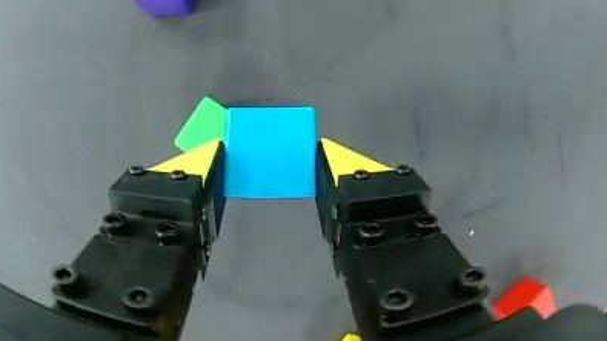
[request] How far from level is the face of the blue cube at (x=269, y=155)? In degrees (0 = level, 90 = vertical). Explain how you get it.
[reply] Normal (right, down, forward): [0.06, -0.03, -1.00]
Up: [0.02, 0.06, -1.00]
Result: 6°.
